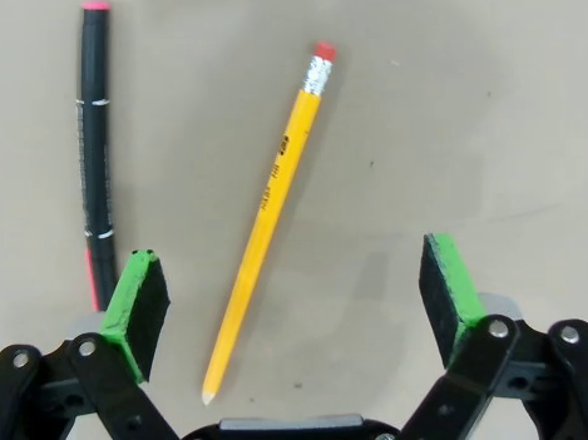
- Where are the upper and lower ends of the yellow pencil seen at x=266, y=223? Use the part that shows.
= x=327, y=43 and x=204, y=404
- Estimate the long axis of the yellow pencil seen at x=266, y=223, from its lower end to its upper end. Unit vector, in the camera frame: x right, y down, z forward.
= [0.31, -0.84, -0.45]
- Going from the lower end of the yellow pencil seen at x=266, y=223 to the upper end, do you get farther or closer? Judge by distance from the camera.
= closer
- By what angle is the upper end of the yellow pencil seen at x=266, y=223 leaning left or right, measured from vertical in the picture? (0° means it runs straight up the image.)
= right by 19°
